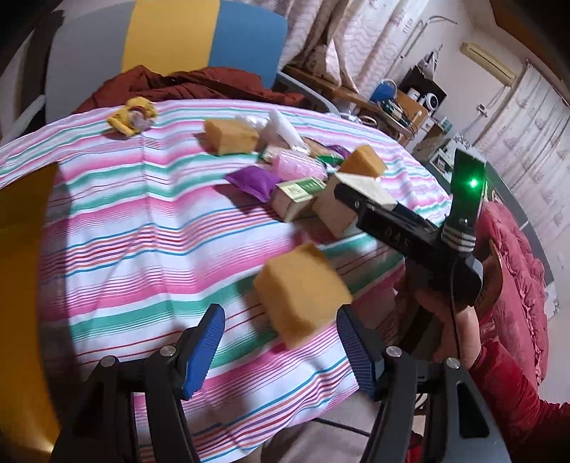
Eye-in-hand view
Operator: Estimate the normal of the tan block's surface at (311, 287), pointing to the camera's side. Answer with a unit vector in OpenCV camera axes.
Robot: x=0.32, y=-0.60, z=-0.73
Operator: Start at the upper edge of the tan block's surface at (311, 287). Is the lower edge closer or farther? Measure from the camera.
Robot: Closer
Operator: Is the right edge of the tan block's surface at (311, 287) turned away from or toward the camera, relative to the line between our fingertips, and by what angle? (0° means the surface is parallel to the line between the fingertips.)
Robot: Away by 17°
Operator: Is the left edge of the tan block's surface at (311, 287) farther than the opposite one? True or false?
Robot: False
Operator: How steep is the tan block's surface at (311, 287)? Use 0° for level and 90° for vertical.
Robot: 2°
